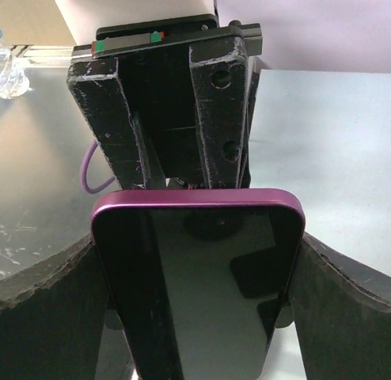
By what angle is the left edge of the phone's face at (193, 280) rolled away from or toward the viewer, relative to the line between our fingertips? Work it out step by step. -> Normal (right, down, forward): [-0.01, 0.55, -0.84]
Line between the fingertips: [1.00, -0.01, -0.03]
Result: Toward by 1 degree.
